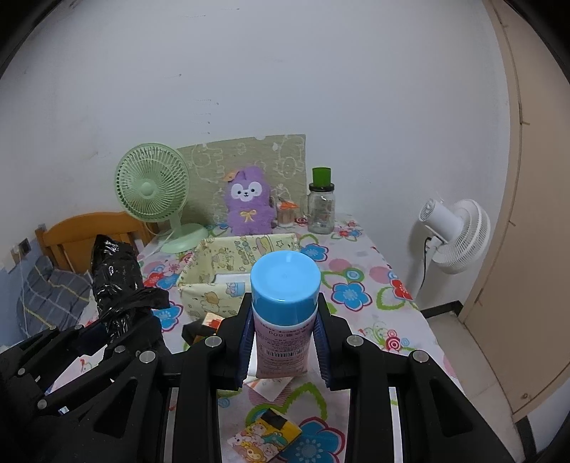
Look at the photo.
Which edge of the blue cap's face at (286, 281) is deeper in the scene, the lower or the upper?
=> the upper edge
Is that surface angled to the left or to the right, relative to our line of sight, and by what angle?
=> 1° to the right
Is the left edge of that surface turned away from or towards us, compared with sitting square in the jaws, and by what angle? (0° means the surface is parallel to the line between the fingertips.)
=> 0°
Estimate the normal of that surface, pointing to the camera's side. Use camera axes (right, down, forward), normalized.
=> x=0.02, y=-0.73, z=-0.68
